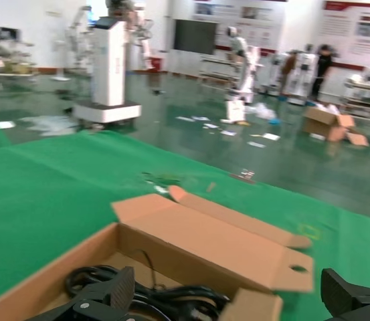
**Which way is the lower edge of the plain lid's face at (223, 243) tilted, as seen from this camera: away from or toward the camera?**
toward

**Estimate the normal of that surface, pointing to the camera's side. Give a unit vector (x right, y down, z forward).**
x=0.26, y=-0.96, z=-0.13

